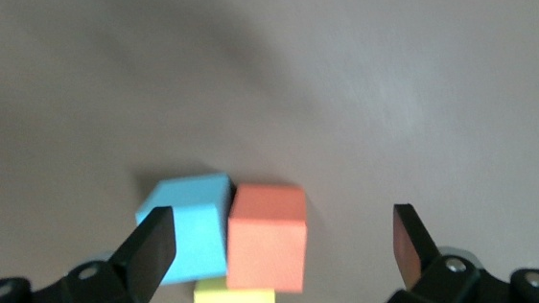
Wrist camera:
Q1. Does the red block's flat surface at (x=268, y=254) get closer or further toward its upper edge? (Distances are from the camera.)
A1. Closer.

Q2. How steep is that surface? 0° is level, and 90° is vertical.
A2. 1°.

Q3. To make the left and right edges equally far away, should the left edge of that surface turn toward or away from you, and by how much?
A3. Turn it 3° toward me.

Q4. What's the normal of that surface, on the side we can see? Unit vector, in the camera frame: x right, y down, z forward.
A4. x=-0.04, y=0.35, z=-0.93

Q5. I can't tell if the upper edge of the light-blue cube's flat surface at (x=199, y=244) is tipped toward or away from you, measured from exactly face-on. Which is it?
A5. Toward.

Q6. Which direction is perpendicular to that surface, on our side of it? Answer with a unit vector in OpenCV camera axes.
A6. x=-0.04, y=0.34, z=-0.94

